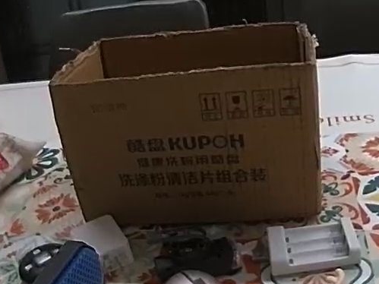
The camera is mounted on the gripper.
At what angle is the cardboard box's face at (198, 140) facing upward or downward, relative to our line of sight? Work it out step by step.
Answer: Normal (right, down, forward): [-0.16, 0.47, -0.87]
Result: Down by 28°
